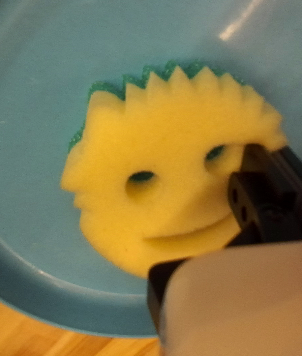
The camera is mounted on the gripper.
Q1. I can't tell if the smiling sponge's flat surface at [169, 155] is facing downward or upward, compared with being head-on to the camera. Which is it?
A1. Downward

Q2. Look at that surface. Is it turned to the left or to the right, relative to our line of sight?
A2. To the right

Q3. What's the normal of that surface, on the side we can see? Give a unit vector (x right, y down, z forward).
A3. (0.14, 0.50, -0.86)

